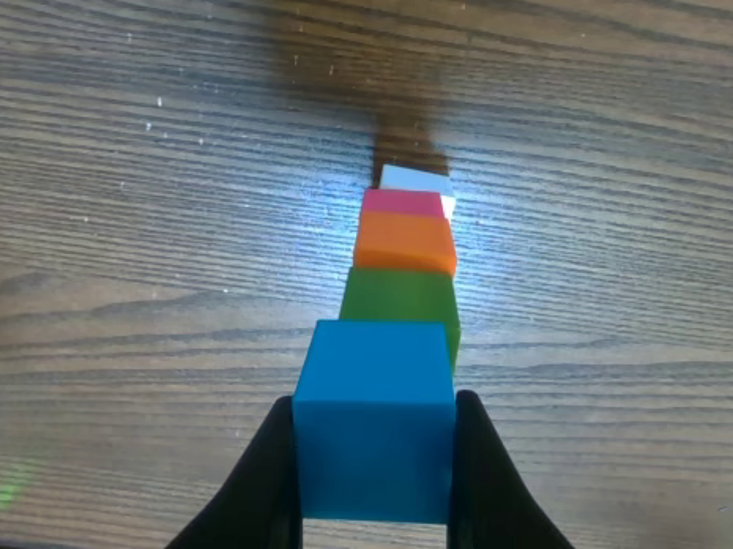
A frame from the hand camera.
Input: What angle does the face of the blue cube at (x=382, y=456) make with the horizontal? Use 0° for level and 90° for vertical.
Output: 11 degrees
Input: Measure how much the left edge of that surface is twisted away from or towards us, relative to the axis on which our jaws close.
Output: away by 3 degrees
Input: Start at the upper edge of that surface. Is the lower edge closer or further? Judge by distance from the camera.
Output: further
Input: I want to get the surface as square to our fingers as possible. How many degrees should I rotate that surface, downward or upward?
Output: turn it down by 14 degrees
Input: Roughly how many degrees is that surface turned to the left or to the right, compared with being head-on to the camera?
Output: left by 2 degrees
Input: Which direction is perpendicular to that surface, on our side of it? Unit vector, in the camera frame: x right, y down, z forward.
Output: [-0.05, 0.26, -0.96]
